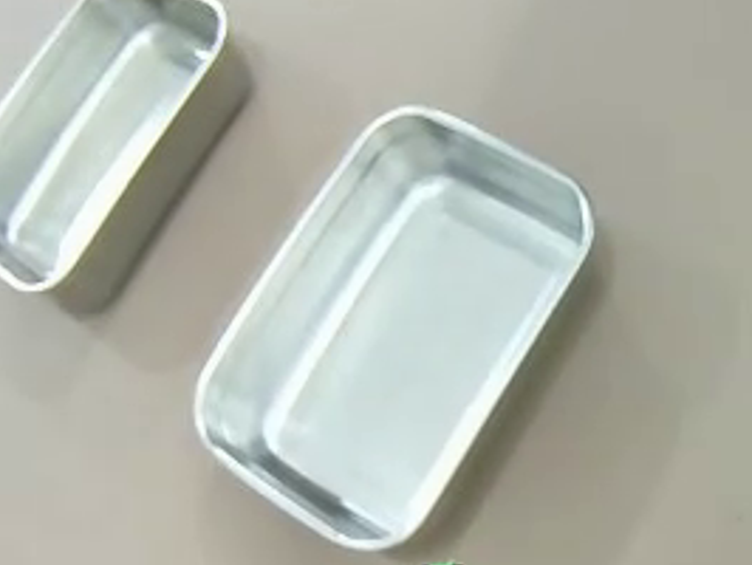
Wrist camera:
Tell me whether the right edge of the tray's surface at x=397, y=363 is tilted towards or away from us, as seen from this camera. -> towards us
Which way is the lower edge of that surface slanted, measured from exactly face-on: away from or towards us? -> towards us
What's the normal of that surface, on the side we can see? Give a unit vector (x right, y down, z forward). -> x=-0.35, y=-0.35, z=-0.87
